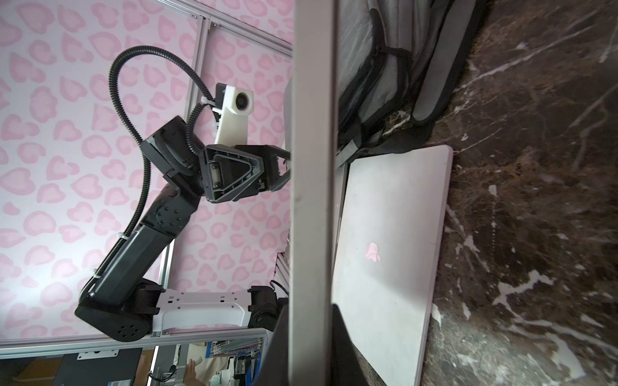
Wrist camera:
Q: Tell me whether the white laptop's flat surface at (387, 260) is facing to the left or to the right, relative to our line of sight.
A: Left
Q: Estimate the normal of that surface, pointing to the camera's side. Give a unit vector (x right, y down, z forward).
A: [-0.91, -0.16, -0.39]
